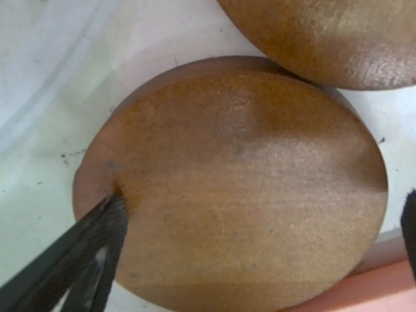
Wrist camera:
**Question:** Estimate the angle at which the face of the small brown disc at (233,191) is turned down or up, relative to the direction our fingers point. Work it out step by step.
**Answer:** Normal (right, down, forward): [-0.10, 0.65, -0.76]
Fingers: [0.16, -0.72, 0.68]
Result: 5° up.

